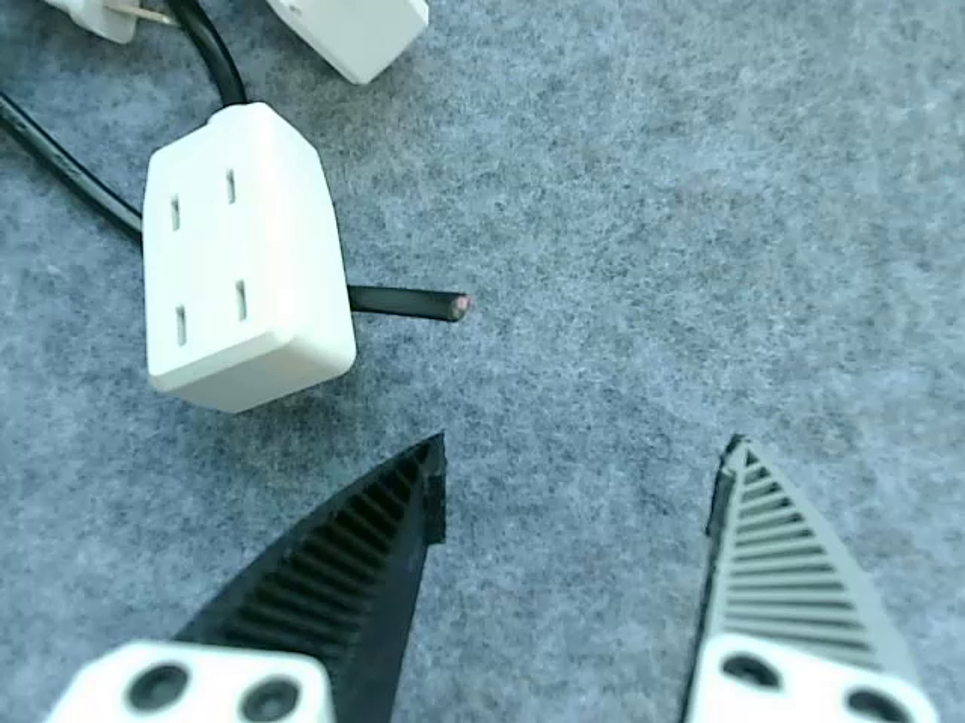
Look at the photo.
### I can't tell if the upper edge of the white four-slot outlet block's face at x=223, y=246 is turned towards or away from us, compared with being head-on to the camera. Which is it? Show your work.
Normal (right, down, forward): x=-0.24, y=-0.19, z=-0.95
Result: Away.

